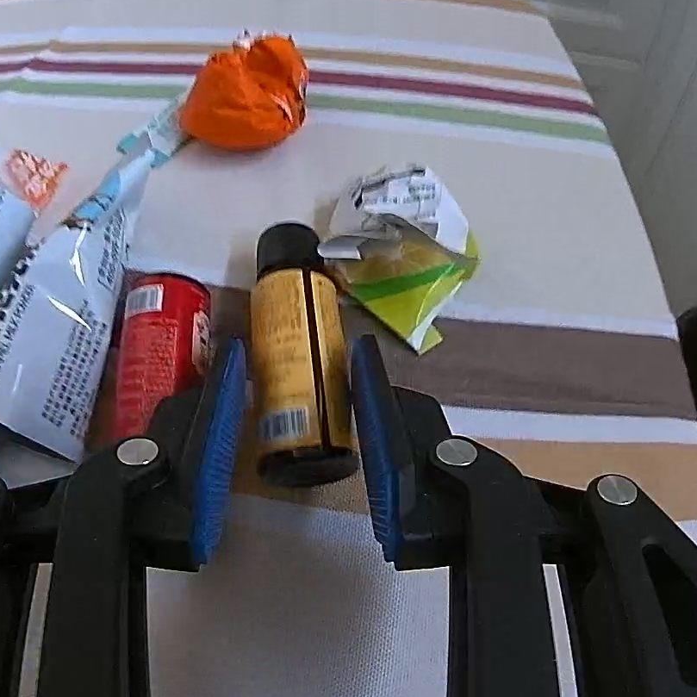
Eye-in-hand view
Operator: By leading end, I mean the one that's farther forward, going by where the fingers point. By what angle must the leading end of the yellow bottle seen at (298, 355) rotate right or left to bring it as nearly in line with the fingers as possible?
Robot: turn it 5° right
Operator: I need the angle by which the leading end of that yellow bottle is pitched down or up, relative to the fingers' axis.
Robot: 32° up
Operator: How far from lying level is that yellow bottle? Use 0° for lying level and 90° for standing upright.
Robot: 1°
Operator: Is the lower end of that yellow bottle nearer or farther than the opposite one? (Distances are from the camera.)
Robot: nearer
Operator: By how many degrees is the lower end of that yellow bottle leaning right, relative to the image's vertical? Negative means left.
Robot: 5
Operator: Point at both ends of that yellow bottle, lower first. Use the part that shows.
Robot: (310, 487) and (286, 222)
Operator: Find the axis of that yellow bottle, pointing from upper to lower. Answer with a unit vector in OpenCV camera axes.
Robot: x=0.13, y=0.87, z=-0.48
